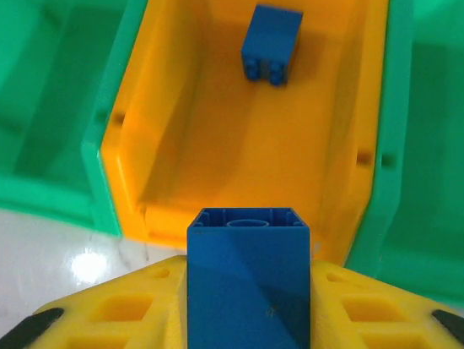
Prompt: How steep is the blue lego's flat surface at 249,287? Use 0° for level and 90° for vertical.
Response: 10 deg

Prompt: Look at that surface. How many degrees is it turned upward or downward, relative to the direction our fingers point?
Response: 30 deg upward

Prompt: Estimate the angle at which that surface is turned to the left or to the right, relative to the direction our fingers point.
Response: 1 deg to the right

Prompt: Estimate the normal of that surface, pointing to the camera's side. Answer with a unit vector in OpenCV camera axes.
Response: (-0.04, -0.02, -1.00)

